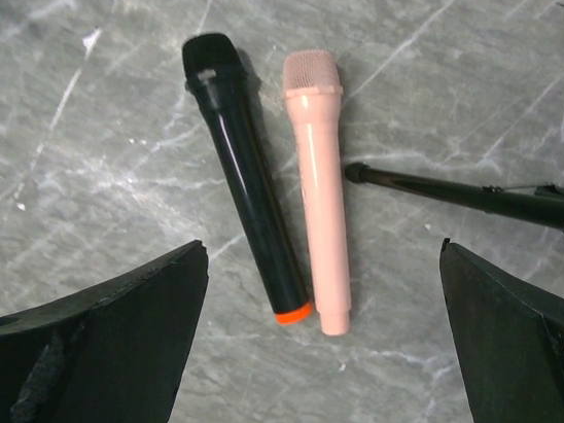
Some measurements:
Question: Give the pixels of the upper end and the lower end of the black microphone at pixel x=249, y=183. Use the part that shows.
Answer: x=201, y=34 and x=295, y=322

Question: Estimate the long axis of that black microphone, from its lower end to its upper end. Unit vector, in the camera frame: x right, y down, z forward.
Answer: x=-0.30, y=-0.94, z=-0.16

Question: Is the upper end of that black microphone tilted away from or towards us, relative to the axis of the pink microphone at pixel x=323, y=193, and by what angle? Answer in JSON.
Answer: {"direction": "away", "degrees": 3}

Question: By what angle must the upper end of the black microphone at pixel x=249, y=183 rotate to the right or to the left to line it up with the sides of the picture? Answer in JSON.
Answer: {"turn": "right", "degrees": 18}

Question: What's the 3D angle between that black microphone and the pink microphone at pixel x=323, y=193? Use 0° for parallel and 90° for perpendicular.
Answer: 10 degrees

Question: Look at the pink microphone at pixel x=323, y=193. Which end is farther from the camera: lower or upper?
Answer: The lower end

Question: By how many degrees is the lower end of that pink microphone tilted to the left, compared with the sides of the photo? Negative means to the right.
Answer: -7

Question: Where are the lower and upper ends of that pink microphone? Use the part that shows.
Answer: x=339, y=335 and x=307, y=50

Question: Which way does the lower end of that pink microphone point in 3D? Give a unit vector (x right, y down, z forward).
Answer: x=0.13, y=0.97, z=0.21

